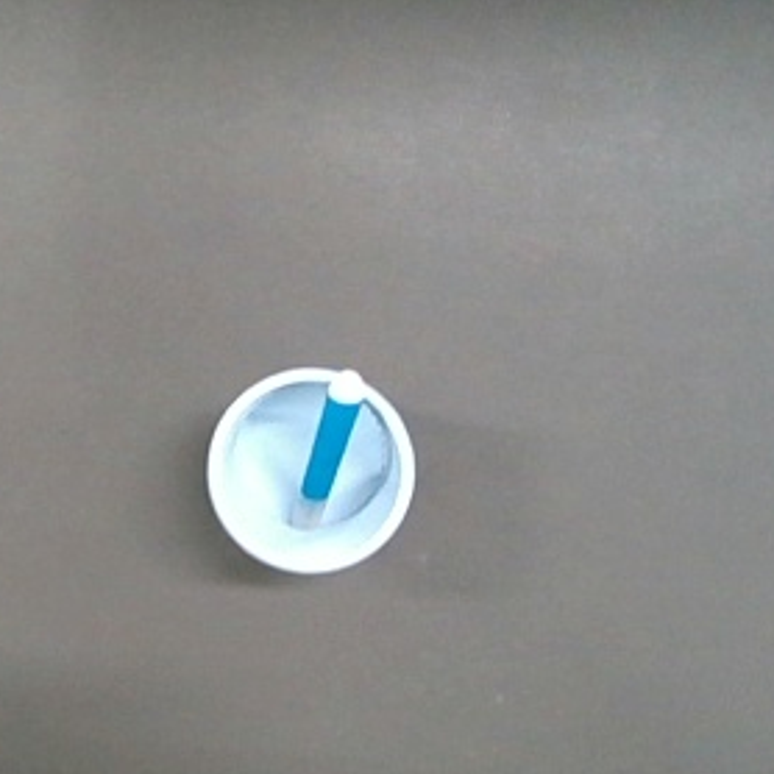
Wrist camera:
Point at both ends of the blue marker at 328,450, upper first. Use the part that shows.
353,371 and 302,528

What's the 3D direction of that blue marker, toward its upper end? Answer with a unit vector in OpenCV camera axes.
[0.23, -0.65, -0.72]

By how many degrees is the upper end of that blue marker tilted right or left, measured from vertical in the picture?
18 deg right.

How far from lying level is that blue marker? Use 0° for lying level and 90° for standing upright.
47 deg.

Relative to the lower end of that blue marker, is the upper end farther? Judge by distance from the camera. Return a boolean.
False

